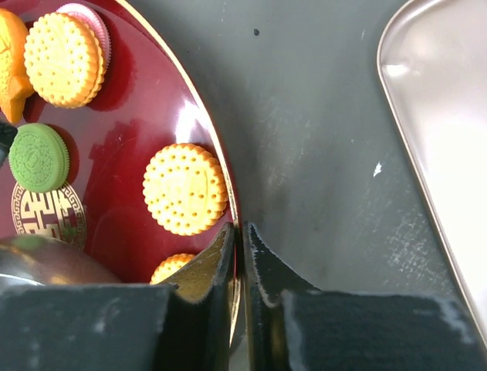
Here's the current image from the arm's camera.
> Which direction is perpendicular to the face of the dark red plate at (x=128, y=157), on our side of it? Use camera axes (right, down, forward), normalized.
x=-0.35, y=0.15, z=-0.92
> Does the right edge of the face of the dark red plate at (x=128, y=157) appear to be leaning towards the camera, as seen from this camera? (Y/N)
Y
